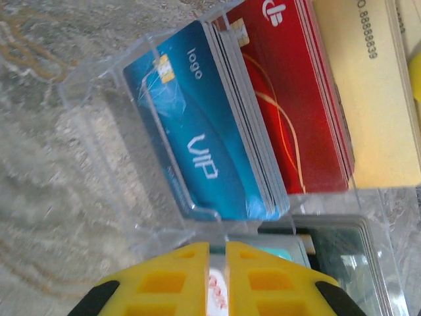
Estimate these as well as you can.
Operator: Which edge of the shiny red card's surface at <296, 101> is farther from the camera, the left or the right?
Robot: Left
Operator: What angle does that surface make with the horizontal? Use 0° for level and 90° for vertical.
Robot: 67°
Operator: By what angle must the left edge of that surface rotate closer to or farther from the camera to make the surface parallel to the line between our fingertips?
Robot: Turn it 25° closer to the camera
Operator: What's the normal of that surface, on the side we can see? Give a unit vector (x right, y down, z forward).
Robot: [-0.44, 0.30, -0.85]
